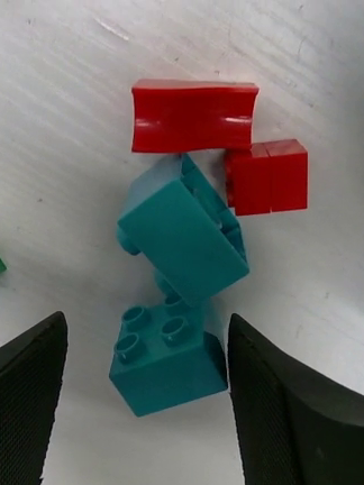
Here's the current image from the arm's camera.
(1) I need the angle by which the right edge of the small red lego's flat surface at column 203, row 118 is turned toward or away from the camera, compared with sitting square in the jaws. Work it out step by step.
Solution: Normal (right, down, forward): (0.27, 0.33, -0.91)
Line between the fingertips: (1.00, 0.01, 0.04)
Result: 14 degrees away
